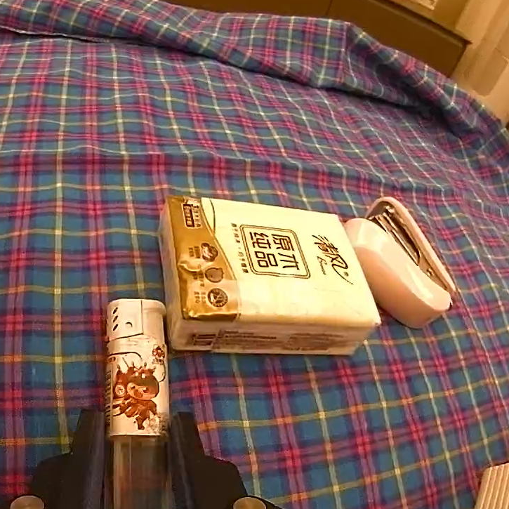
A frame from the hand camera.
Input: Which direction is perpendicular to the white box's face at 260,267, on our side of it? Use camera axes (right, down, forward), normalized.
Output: (0.35, -0.61, -0.71)
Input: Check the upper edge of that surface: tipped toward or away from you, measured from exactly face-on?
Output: Away.
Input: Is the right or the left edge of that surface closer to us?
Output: Left.
